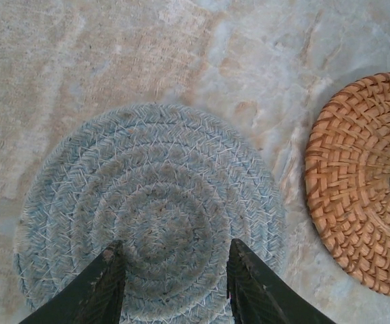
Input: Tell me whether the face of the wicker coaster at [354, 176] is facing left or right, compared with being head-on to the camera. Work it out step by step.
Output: Normal (right, down, forward): x=0.26, y=-0.10, z=-0.96
Result: Right.
